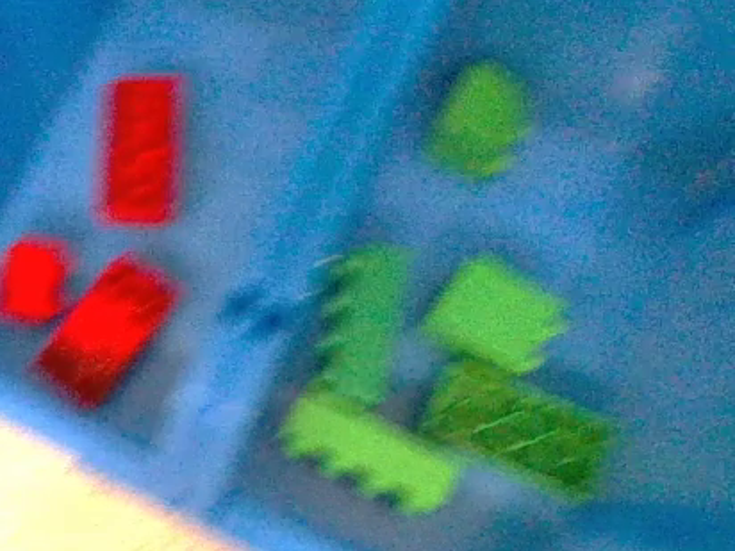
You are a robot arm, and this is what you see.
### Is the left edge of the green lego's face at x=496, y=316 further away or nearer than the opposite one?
nearer

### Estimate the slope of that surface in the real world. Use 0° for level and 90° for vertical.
1°

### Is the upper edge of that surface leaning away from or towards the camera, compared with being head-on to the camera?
away from the camera

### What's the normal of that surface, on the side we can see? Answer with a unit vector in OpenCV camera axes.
(0.14, -0.30, -0.94)

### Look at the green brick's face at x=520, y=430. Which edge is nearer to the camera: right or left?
the left edge

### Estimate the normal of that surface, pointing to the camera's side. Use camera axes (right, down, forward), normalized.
(0.15, -0.22, -0.96)

